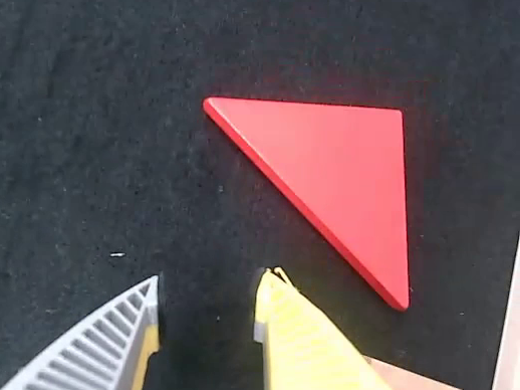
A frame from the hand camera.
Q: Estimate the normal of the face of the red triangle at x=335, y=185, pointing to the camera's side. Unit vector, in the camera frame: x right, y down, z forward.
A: x=0.25, y=-0.18, z=-0.95
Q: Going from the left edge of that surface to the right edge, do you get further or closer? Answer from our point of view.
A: further
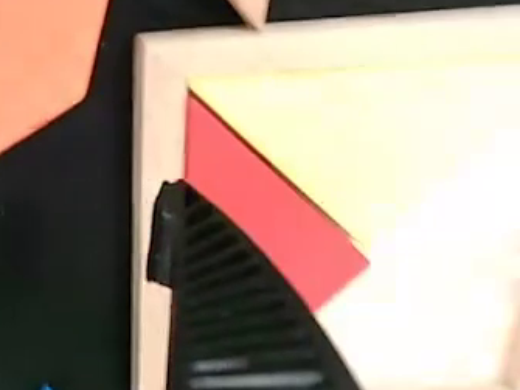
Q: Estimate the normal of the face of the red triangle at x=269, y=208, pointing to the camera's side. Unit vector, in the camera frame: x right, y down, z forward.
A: x=0.35, y=0.43, z=-0.83
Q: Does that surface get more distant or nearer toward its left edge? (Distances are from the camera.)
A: nearer
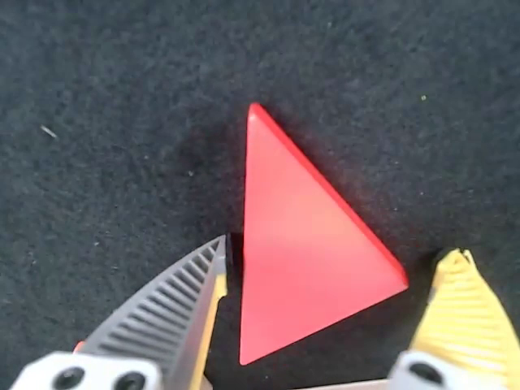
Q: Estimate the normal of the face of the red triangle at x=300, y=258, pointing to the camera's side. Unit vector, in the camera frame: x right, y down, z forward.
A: x=-0.11, y=0.49, z=-0.86
